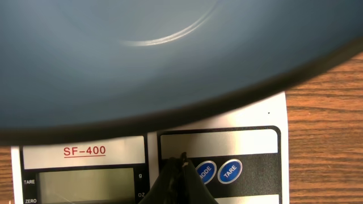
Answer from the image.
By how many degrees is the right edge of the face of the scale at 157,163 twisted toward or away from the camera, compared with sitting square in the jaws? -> 2° away from the camera.
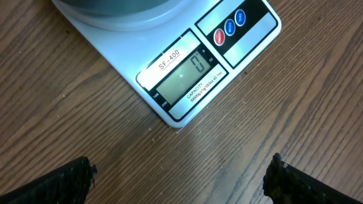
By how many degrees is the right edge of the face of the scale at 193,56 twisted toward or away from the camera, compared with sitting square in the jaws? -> 9° away from the camera.
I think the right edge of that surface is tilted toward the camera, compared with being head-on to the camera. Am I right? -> No.
